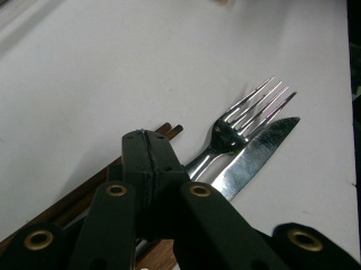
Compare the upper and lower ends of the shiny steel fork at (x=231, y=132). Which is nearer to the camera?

Lower.

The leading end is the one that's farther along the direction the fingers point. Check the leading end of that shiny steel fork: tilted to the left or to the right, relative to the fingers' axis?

Right.

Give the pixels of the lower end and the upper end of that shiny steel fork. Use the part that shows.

(x=189, y=178) and (x=278, y=79)

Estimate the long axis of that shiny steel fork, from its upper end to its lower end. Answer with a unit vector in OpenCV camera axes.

x=-0.57, y=0.56, z=-0.60

